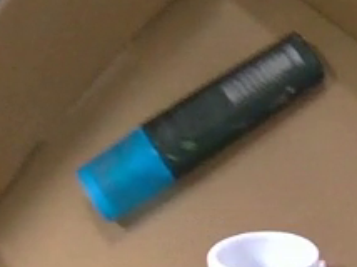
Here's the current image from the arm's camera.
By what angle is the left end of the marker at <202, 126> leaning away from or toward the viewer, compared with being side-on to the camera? 2 degrees toward
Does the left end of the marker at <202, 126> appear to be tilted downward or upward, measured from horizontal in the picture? Down
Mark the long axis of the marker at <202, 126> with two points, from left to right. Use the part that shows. <89, 200> and <316, 51>
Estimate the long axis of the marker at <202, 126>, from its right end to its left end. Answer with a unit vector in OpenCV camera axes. (-0.83, 0.55, -0.01)
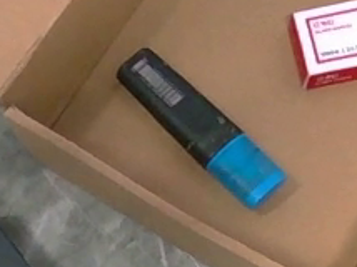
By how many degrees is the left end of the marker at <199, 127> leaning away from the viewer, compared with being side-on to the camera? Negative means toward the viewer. 17
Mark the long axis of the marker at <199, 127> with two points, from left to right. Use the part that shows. <126, 60> and <271, 193>
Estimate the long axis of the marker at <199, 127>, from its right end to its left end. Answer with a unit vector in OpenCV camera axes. (-0.70, -0.65, 0.30)
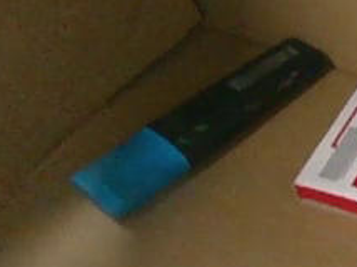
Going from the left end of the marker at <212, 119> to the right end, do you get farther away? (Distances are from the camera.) Yes
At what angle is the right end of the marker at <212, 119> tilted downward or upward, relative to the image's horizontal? 34 degrees up
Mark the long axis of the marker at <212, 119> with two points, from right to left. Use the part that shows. <319, 46> and <91, 202>
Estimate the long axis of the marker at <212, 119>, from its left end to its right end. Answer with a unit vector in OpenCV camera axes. (0.77, -0.60, 0.22)
